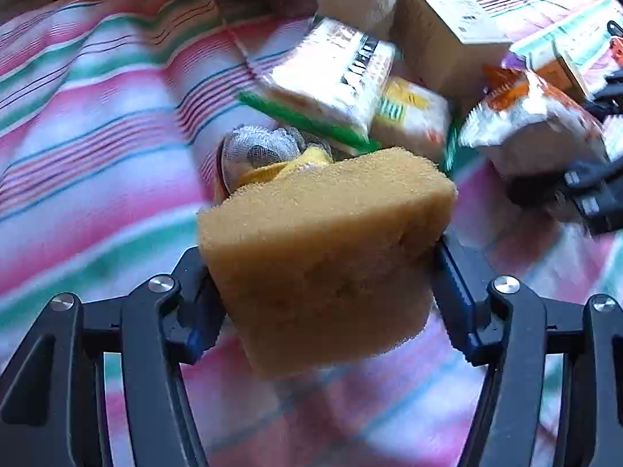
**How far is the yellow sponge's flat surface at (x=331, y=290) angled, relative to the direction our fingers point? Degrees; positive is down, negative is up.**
2

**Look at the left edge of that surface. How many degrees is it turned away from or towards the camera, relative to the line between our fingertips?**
towards the camera by 15 deg

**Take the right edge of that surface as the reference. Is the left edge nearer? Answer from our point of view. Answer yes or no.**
yes

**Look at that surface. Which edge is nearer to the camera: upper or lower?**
the upper edge

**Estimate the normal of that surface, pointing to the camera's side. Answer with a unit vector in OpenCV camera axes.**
x=0.23, y=0.56, z=-0.80

